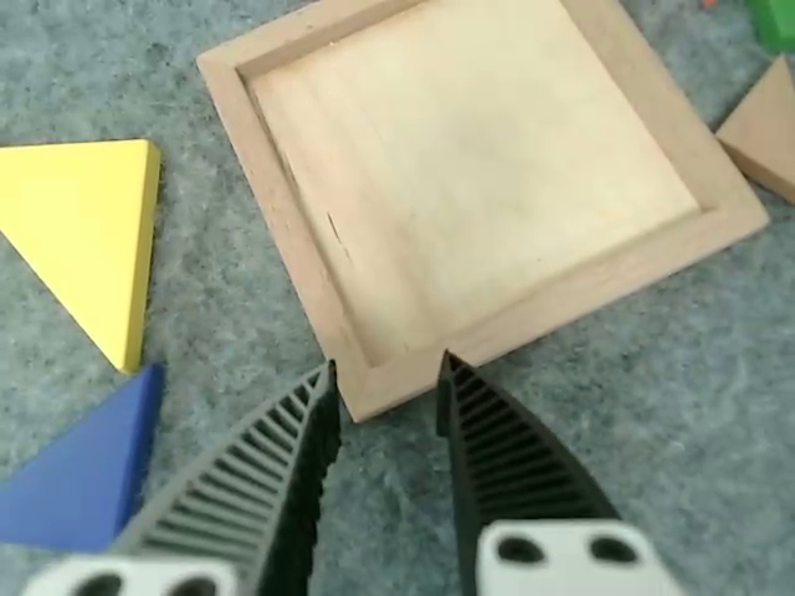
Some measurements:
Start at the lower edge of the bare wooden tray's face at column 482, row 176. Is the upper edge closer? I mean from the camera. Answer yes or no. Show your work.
Normal (right, down, forward): (-0.10, -0.18, -0.98)
Result: No.

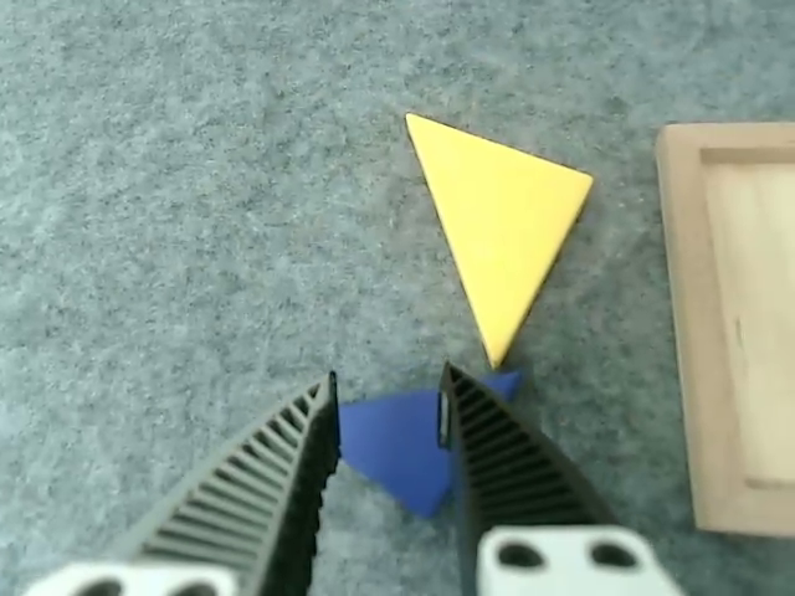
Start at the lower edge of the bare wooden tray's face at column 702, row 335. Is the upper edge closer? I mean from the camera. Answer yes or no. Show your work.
Normal (right, down, forward): (0.00, -0.28, -0.96)
Result: No.

